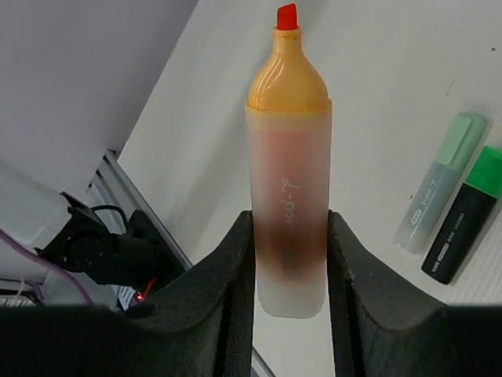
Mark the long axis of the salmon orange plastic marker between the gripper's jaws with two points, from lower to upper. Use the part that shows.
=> (293, 317) and (283, 5)
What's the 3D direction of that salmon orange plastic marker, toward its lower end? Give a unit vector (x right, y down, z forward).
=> (0.06, 0.89, 0.45)
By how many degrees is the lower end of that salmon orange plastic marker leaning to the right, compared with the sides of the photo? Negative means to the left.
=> 2
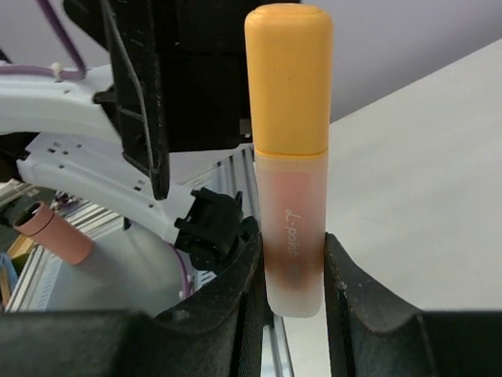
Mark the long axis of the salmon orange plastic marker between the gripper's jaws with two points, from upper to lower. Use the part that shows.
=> (291, 4) and (291, 317)
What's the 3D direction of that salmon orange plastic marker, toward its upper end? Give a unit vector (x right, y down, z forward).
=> (-0.05, -0.87, -0.49)
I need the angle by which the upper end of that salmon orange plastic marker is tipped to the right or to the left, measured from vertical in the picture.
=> 0°
